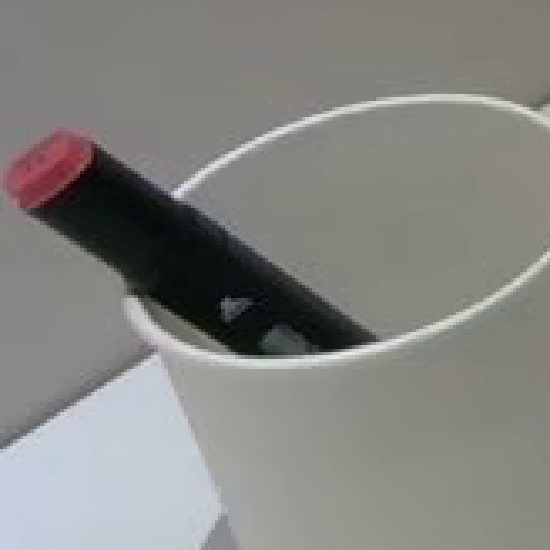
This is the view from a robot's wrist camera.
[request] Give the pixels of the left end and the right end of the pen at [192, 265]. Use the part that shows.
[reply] [18, 159] and [354, 365]
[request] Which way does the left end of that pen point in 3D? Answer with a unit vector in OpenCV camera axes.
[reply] (-0.71, -0.53, -0.47)
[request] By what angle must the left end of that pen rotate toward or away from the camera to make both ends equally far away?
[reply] turn it 26° away from the camera
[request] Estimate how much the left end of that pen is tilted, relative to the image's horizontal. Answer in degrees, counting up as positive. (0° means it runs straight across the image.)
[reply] 32
